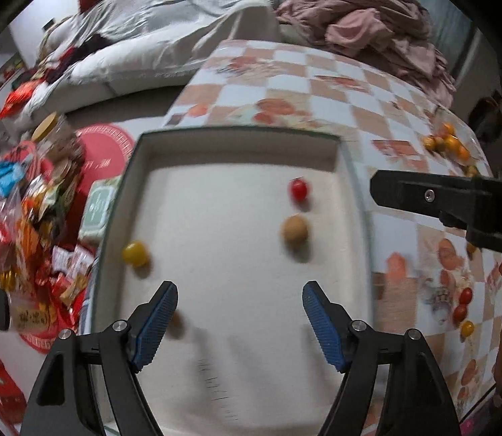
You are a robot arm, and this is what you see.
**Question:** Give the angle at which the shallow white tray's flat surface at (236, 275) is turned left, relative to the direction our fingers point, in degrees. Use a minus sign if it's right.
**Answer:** 3

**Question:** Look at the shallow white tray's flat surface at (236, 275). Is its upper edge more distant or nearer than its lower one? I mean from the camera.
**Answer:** more distant

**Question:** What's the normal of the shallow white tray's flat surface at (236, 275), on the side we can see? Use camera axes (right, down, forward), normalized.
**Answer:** x=0.02, y=-0.42, z=-0.91

